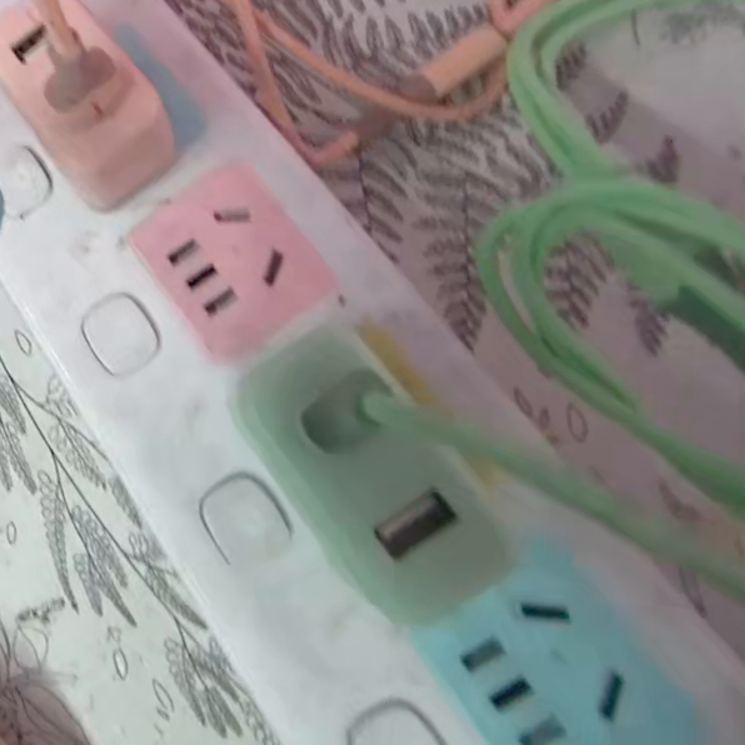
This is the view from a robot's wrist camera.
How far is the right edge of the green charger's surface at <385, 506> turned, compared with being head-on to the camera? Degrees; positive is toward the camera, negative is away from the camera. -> -9
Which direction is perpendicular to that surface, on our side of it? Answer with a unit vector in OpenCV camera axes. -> (0.15, -0.04, -0.99)
